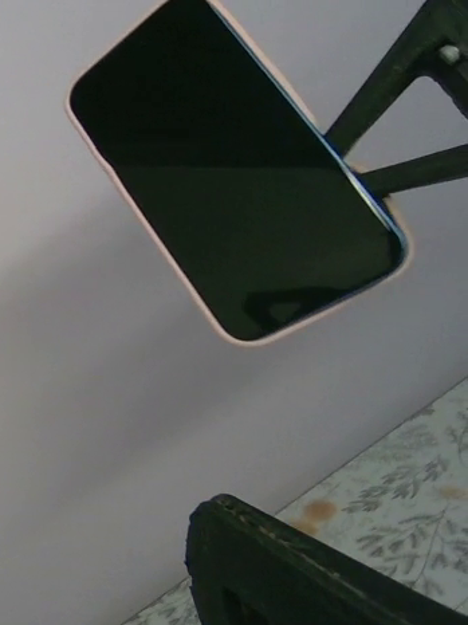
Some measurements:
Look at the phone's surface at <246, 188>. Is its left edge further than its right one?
Yes.
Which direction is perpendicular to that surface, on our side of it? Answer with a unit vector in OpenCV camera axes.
x=-0.19, y=0.09, z=-0.98
